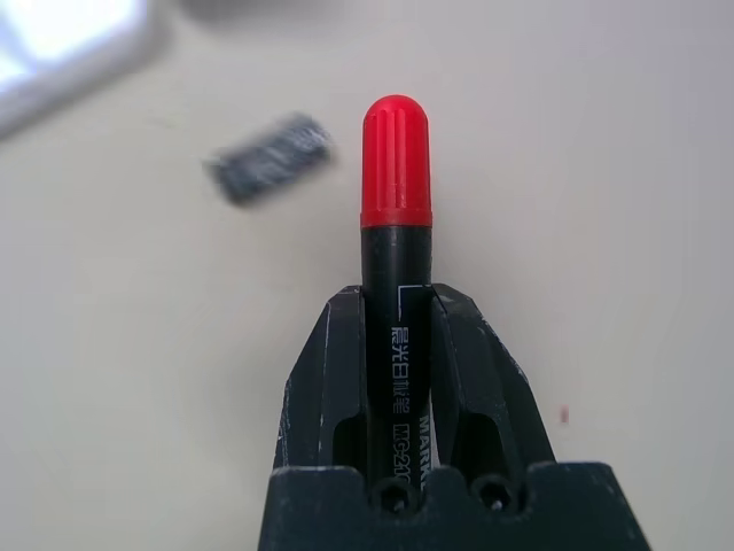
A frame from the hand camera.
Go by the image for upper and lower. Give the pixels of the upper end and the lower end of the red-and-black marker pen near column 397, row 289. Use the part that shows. column 394, row 95 and column 399, row 489
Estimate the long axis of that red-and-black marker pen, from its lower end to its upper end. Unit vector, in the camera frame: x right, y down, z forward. (-0.01, -1.00, 0.05)
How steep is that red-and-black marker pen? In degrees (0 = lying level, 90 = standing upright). 3 deg
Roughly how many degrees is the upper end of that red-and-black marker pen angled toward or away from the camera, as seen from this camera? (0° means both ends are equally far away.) 1 deg away from the camera
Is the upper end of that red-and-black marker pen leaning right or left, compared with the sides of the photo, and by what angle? 1 deg left
